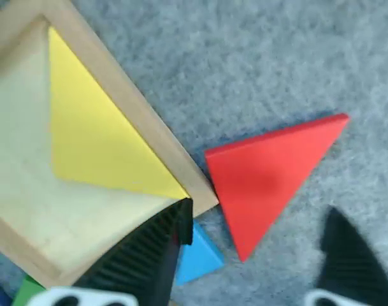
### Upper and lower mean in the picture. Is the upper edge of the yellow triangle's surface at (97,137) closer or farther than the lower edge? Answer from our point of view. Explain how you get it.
Normal (right, down, forward): [-0.07, 0.37, -0.93]
Result: closer

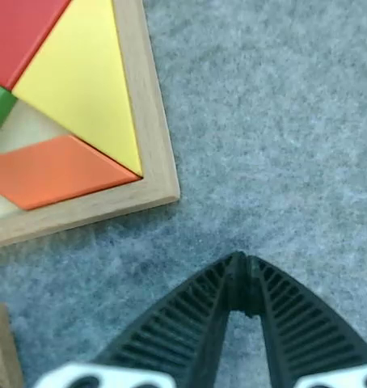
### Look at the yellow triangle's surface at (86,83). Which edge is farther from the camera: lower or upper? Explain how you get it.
Normal (right, down, forward): [-0.32, -0.16, -0.94]
Result: the upper edge

